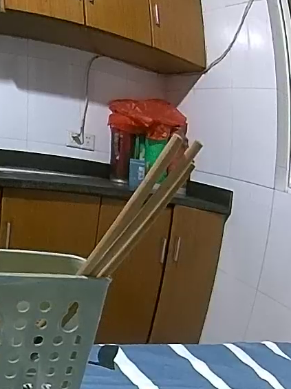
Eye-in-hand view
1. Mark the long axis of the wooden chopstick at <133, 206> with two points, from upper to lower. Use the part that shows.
<180, 135> and <82, 275>
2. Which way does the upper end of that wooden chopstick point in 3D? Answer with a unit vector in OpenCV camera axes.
x=0.59, y=-0.77, z=-0.26
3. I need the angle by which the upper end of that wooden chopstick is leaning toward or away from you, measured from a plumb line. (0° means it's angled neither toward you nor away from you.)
16° toward
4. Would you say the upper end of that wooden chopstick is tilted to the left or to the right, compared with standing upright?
right
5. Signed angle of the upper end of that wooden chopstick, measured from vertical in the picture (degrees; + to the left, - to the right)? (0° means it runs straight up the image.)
-35
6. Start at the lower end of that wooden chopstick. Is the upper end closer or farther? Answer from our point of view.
closer
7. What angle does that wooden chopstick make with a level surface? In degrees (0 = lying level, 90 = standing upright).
59°
